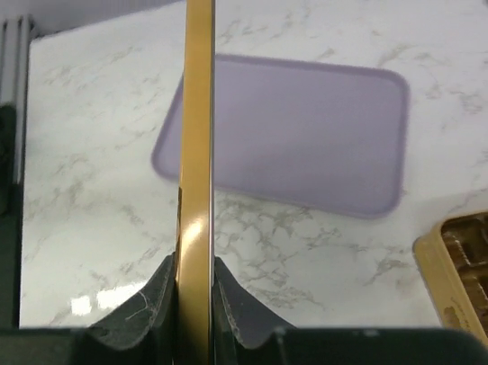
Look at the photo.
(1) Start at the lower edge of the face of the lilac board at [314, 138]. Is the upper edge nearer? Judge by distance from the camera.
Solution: no
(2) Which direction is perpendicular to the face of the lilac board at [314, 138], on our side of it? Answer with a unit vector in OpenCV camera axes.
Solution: [-0.03, -0.47, -0.88]
